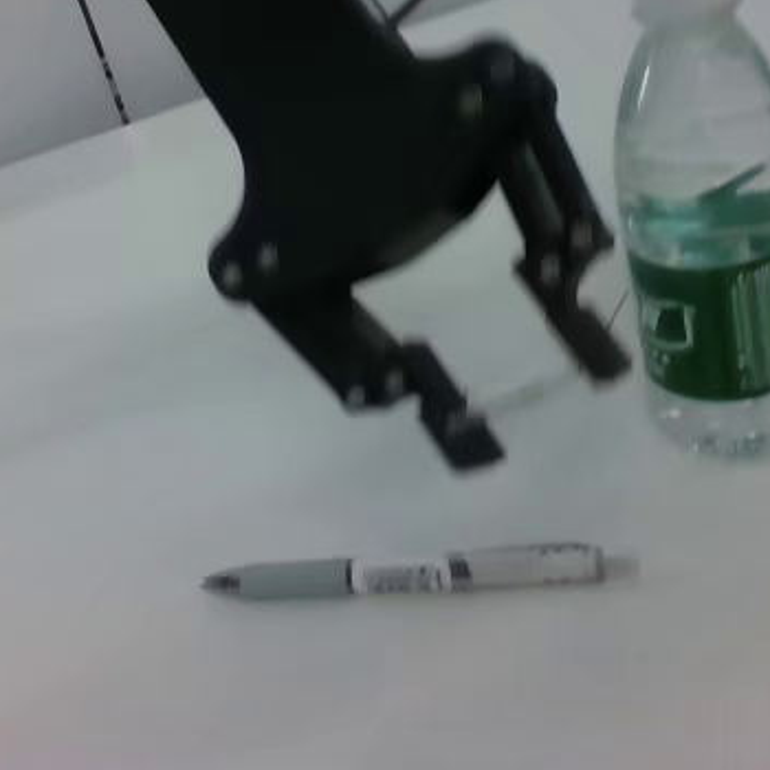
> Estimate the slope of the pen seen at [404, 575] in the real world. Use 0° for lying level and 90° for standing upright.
1 degree
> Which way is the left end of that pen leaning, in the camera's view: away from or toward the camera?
away from the camera
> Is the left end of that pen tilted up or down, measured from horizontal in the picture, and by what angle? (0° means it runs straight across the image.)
down by 4 degrees
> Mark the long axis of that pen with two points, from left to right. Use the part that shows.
[203, 588] and [604, 563]
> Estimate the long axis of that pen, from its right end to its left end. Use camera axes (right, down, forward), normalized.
[-0.97, 0.08, 0.22]
